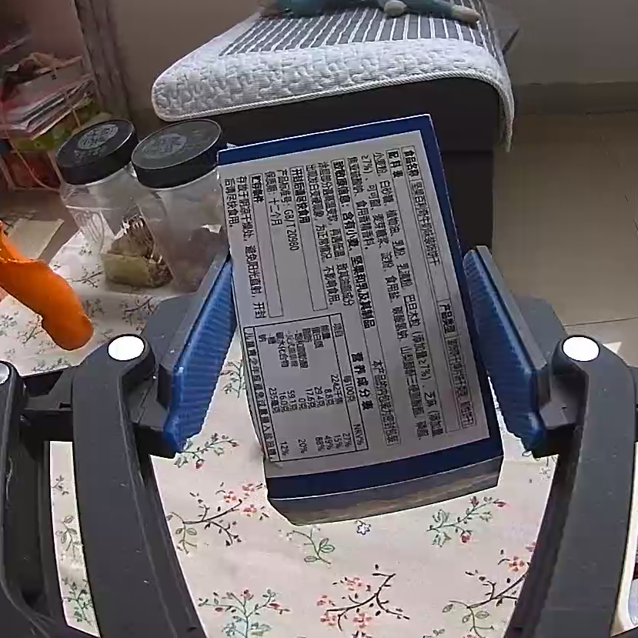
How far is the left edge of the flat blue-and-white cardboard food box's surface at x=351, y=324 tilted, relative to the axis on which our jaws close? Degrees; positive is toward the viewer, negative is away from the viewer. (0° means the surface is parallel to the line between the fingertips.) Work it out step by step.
Normal (right, down, forward): [-0.10, -0.04, -0.99]
Line between the fingertips: [1.00, 0.02, -0.07]
Result: -1
